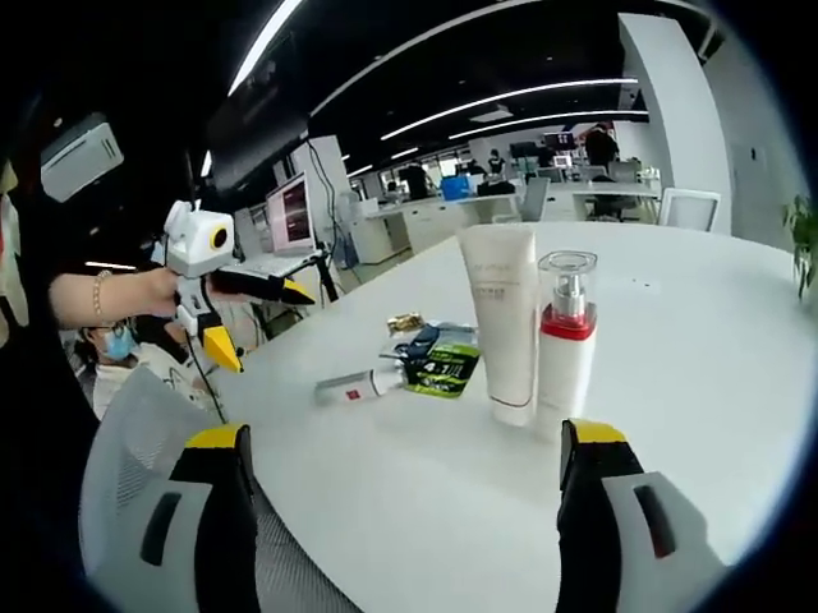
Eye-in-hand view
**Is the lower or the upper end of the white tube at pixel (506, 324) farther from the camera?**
lower

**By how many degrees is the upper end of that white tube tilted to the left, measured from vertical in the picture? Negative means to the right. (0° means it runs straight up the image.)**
4

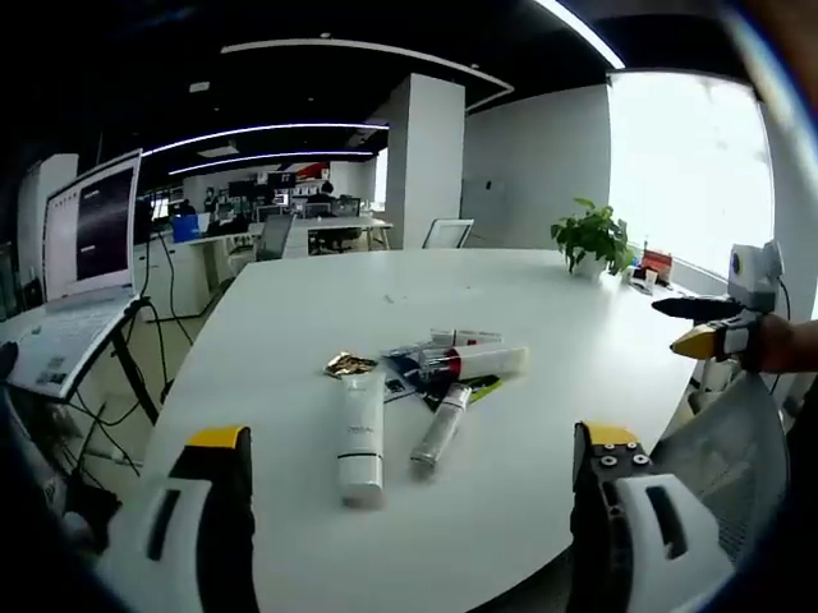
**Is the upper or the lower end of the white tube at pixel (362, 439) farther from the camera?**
upper

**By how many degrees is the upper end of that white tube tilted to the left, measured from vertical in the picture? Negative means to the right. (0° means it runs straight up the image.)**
-3

